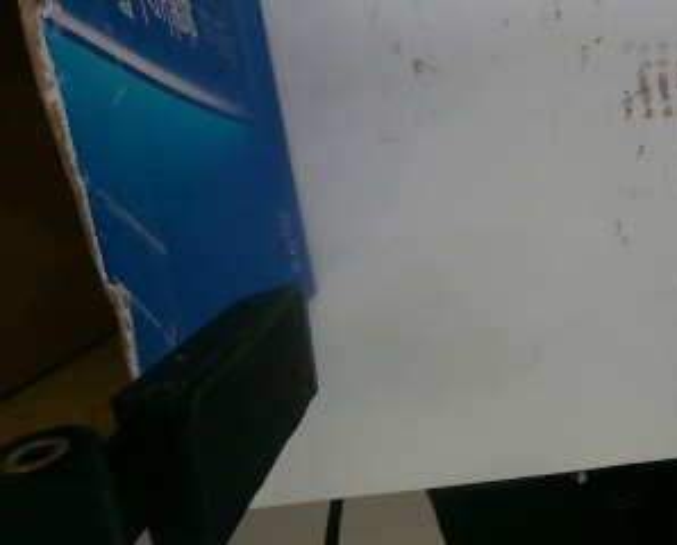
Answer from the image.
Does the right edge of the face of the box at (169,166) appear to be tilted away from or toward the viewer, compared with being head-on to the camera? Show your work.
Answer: Normal (right, down, forward): (0.97, -0.11, -0.22)
Result: away
